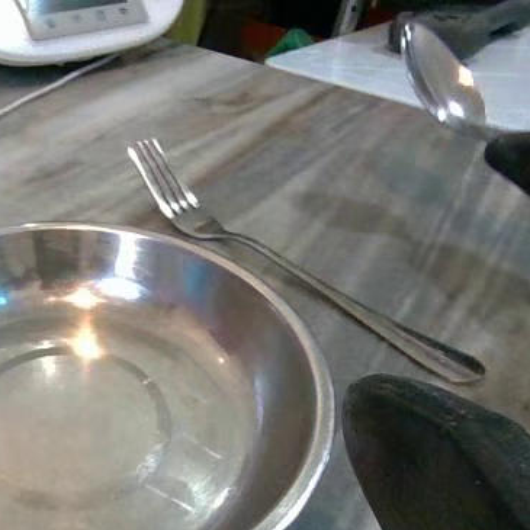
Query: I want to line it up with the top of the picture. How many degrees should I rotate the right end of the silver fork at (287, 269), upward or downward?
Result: turn it 31° upward
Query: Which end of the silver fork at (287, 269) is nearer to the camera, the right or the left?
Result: the right end
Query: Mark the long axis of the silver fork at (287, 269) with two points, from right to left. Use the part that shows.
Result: (478, 381) and (116, 168)
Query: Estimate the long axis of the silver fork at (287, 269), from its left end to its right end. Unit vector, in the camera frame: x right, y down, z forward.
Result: (0.76, 0.47, -0.45)
